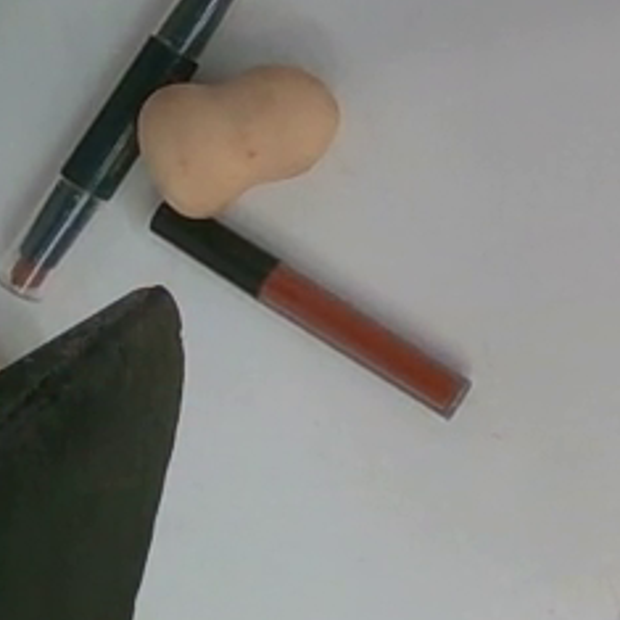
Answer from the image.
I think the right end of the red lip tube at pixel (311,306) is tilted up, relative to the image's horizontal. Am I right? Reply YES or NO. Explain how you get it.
Ends: right (463,399); left (157,211)
Result: NO
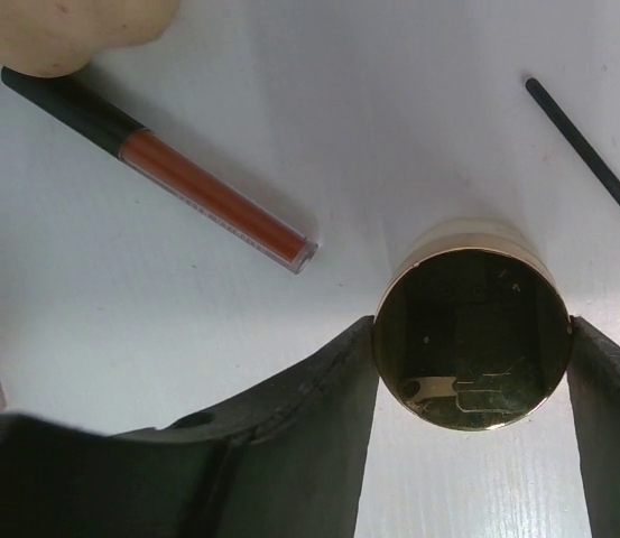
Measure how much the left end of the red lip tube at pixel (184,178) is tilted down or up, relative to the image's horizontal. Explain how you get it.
Ends: left (10,61); right (307,263)
Result: 34 deg up
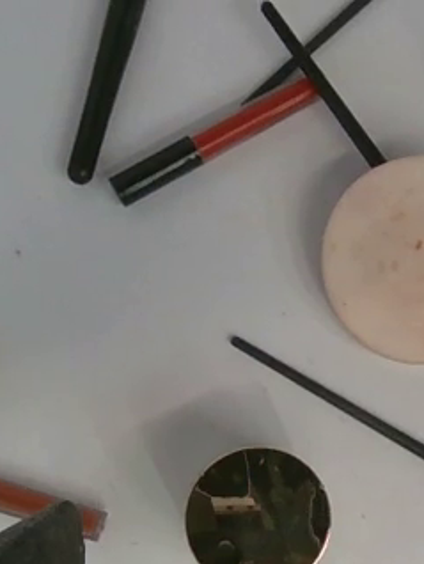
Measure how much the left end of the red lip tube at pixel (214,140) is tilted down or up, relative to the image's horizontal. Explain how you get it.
Ends: left (116,193); right (313,86)
Result: 28 deg down
